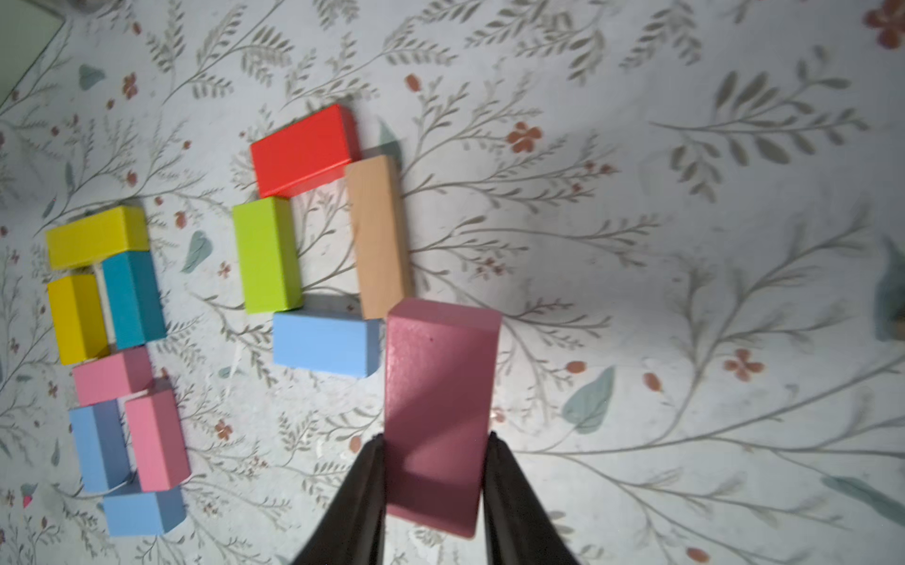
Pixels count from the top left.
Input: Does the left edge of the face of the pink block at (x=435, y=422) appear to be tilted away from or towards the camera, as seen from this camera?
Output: Away
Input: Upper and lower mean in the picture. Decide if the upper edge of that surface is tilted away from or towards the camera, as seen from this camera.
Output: Towards
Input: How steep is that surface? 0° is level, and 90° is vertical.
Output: 9°
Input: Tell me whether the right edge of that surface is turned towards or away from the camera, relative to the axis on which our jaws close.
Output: Towards
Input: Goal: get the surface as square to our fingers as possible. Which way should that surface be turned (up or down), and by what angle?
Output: Turn it 17° down
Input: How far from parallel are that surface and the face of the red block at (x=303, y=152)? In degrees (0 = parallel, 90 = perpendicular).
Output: 8°
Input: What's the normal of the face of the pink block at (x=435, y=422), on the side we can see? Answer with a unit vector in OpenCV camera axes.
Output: [-0.14, 0.17, -0.98]
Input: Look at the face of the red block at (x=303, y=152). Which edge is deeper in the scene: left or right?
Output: Left
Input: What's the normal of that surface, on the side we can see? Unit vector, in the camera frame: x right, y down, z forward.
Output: [-0.26, 0.10, -0.96]
